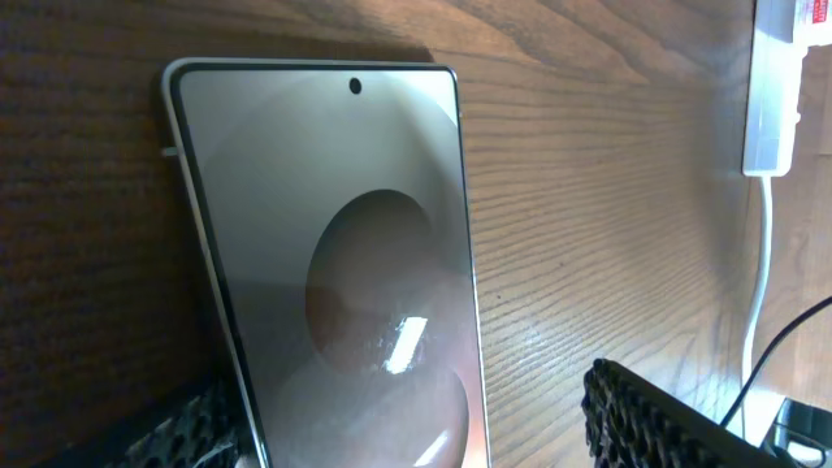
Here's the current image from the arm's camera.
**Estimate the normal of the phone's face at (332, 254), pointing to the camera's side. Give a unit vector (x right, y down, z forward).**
x=0.67, y=0.10, z=-0.74

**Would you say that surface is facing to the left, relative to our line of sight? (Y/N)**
N

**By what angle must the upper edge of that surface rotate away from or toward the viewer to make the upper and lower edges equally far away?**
Turn it away from the viewer by 9°.

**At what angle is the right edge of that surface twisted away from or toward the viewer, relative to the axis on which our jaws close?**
Away from the viewer by 42°.

